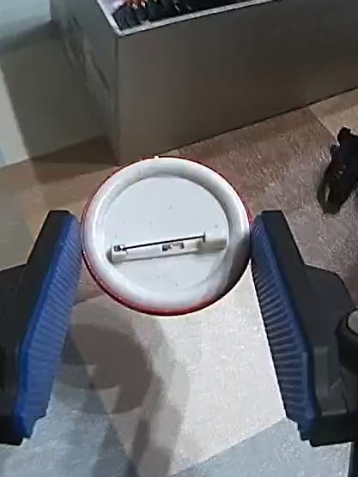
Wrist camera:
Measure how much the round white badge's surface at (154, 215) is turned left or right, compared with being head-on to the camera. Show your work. Normal (right, down, forward): (0.07, -0.31, -0.95)
Result: right by 2°
